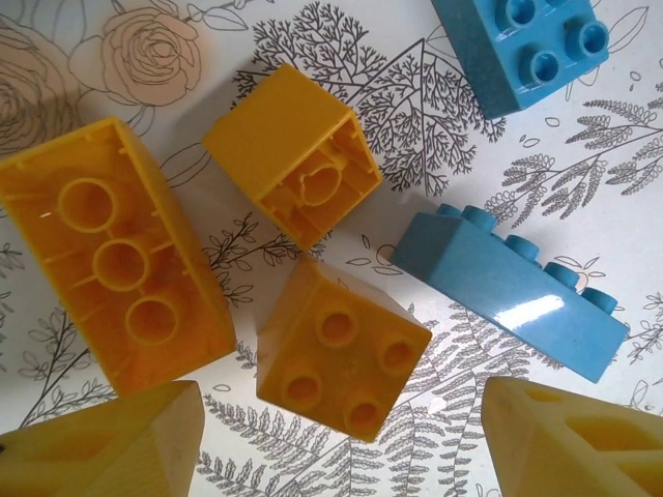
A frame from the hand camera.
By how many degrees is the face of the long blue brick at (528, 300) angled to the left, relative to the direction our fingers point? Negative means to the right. -10
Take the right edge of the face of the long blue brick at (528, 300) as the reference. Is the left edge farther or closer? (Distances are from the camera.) Closer
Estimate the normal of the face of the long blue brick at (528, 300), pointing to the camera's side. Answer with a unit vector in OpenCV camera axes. [0.15, 0.16, -0.98]
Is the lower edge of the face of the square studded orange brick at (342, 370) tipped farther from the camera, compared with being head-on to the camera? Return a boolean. True
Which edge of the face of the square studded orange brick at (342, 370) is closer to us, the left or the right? Left
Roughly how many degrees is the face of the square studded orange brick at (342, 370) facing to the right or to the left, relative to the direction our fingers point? Right by 7 deg
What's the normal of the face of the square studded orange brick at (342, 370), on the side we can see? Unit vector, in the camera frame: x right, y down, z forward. [0.10, 0.13, -0.99]
